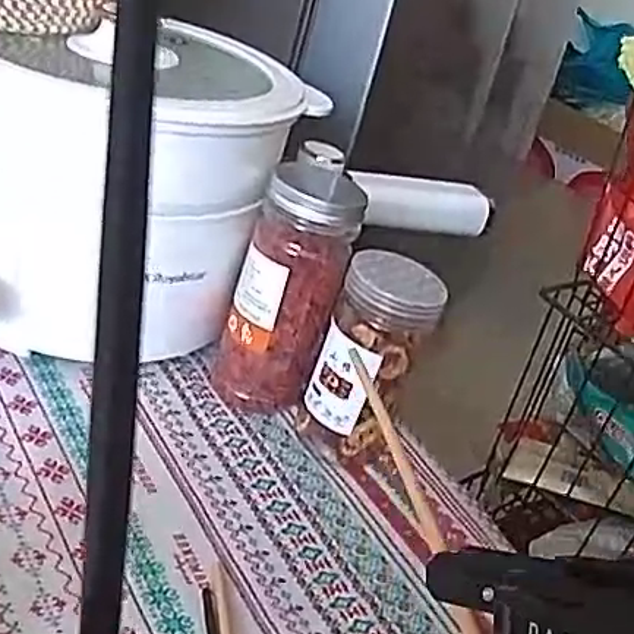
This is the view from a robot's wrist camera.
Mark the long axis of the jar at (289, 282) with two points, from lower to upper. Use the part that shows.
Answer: (245, 411) and (330, 153)
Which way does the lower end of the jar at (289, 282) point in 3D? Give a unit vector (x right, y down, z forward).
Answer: [-0.31, 0.87, 0.39]
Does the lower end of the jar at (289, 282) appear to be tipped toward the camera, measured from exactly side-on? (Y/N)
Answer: N
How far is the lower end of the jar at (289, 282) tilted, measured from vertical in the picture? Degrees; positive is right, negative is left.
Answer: -18
